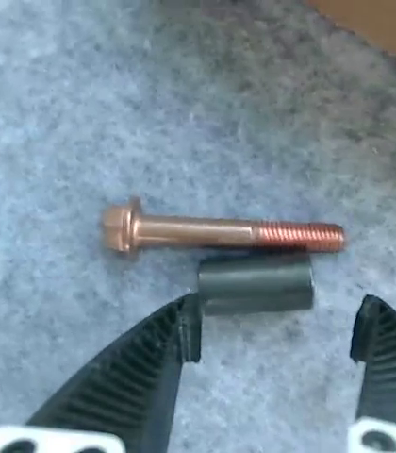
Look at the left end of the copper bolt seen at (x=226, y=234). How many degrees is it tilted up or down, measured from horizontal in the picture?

3 deg up.

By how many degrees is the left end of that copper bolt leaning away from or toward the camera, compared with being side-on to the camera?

3 deg away.

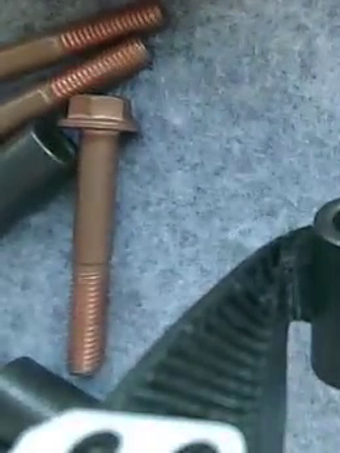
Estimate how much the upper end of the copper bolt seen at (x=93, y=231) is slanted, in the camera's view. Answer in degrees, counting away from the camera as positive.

-7

